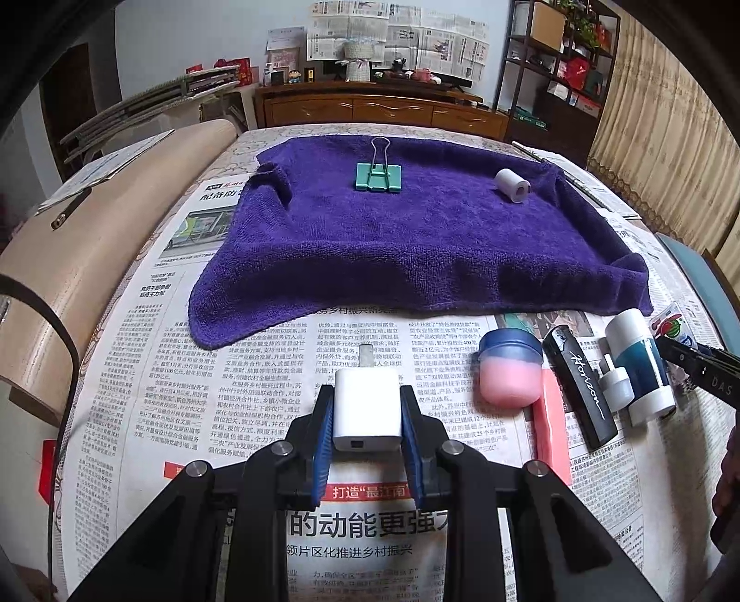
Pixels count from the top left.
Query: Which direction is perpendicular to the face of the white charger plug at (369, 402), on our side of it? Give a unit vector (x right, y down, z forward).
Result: (0.02, -0.68, -0.73)
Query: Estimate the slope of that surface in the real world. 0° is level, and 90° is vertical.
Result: 2°
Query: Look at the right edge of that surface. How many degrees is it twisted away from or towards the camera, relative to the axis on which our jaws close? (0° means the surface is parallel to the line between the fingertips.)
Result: 0°
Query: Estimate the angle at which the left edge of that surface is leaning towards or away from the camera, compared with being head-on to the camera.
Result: towards by 1°
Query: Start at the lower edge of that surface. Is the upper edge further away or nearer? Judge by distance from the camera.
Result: further away
